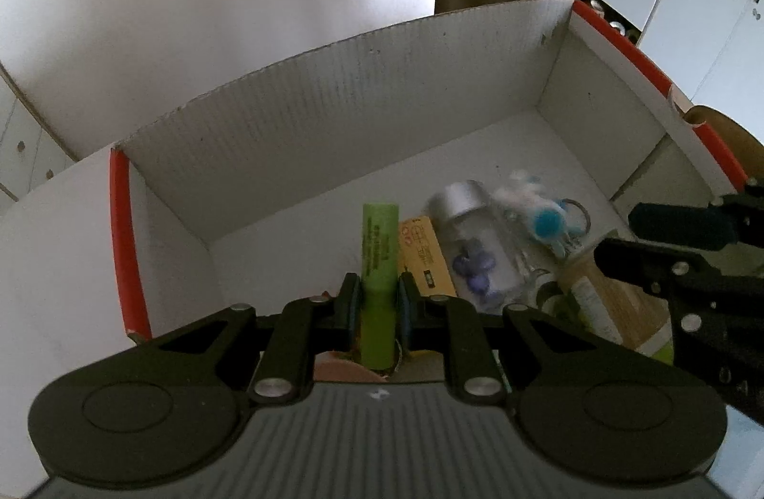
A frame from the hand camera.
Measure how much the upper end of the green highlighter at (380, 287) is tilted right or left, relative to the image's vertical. right by 2°
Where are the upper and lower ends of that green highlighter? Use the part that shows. (383, 203) and (377, 370)
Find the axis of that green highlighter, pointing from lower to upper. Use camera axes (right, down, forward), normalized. [0.04, -1.00, -0.04]
